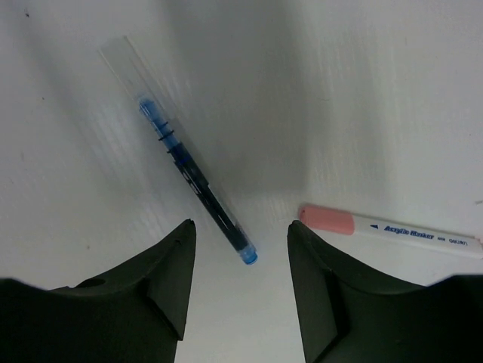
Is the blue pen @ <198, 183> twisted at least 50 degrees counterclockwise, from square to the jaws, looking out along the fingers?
no
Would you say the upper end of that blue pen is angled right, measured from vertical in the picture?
no
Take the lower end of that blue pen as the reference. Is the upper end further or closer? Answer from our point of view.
closer
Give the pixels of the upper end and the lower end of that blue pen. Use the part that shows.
<141, 98> and <252, 263>
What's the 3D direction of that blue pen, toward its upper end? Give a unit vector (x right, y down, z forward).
(-0.50, -0.81, -0.31)
